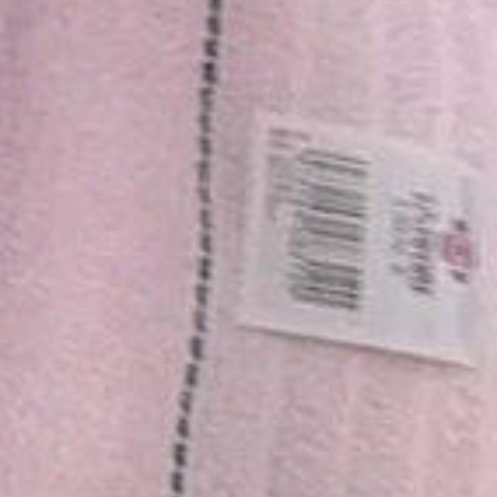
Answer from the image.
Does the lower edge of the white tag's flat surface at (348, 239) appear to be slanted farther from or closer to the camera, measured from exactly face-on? Closer.
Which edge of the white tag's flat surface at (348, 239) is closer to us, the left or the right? Left.
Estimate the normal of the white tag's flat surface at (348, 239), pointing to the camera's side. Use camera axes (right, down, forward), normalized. [0.49, -0.21, -0.84]
